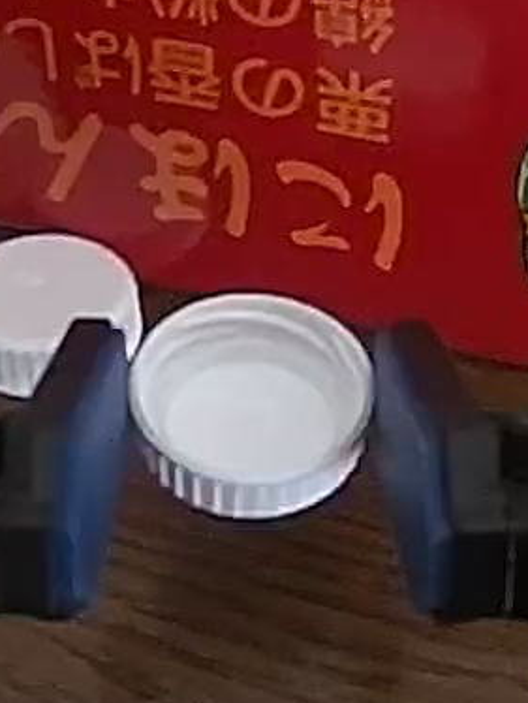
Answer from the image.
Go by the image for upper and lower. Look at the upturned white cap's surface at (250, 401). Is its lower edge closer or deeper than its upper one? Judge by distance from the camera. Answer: Closer.
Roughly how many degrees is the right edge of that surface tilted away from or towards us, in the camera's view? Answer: 4° away from us.
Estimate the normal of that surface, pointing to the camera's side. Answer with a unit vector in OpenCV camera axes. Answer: [0.06, -0.61, -0.79]
